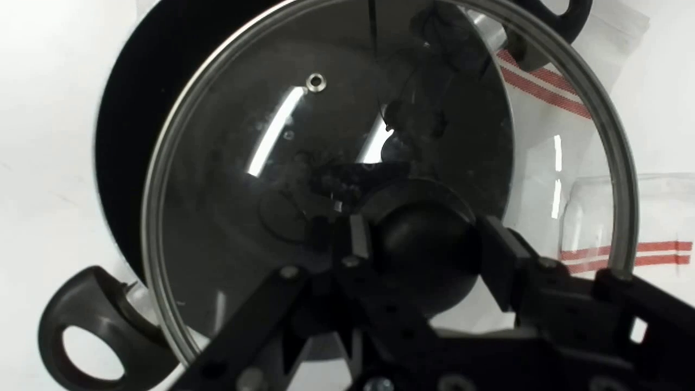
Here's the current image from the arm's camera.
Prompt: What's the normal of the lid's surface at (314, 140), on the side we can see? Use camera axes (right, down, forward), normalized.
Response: x=0.08, y=0.08, z=-0.99

